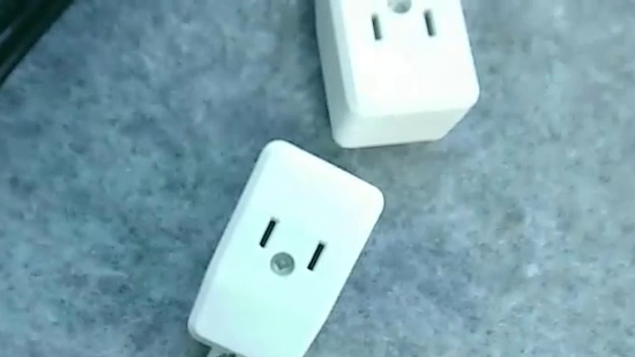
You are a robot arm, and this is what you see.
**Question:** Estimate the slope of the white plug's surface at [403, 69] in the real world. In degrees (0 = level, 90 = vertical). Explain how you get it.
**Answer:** Normal (right, down, forward): (0.13, -0.26, -0.96)
Up: (0.16, -0.18, -0.97)
Result: 5°

